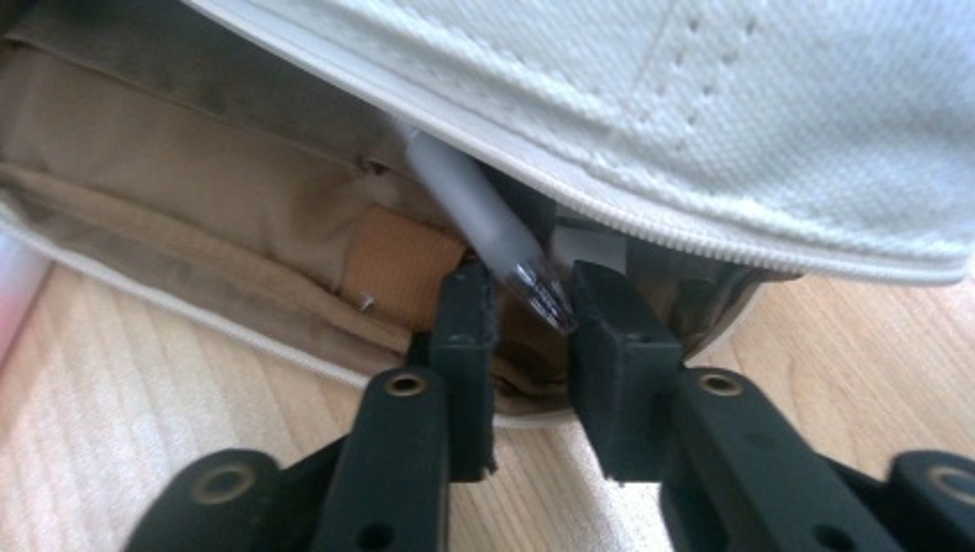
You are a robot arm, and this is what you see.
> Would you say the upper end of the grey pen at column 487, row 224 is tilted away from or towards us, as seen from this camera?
Away
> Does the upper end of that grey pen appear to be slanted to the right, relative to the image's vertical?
No
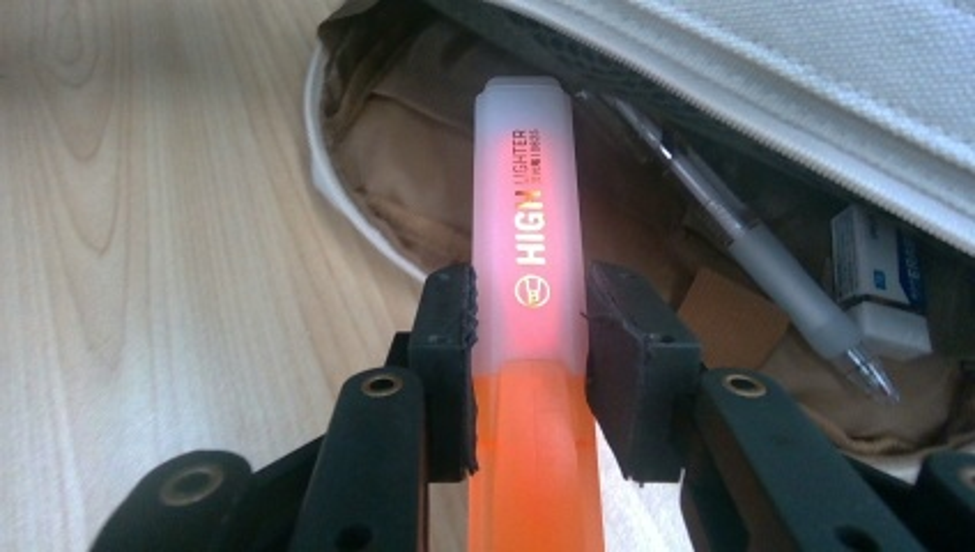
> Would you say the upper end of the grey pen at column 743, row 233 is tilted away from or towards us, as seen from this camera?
Away
